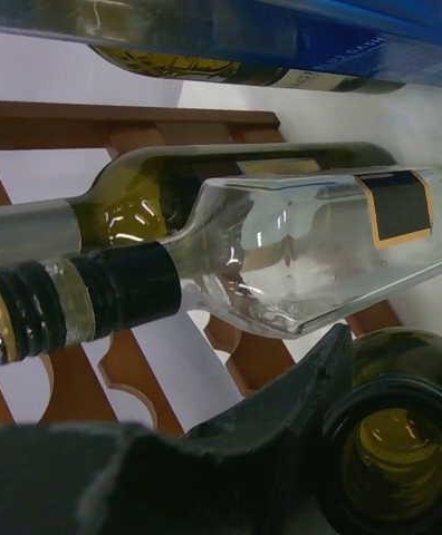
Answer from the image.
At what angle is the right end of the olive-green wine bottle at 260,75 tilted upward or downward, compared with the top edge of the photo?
6 degrees down.
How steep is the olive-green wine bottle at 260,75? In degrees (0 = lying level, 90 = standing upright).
89 degrees.
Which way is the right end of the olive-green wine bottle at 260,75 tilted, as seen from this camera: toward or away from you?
Away.
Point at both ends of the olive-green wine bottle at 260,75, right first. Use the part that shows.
403,90 and 93,59
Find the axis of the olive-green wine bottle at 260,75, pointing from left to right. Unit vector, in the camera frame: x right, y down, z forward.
x=0.84, y=-0.22, z=0.49
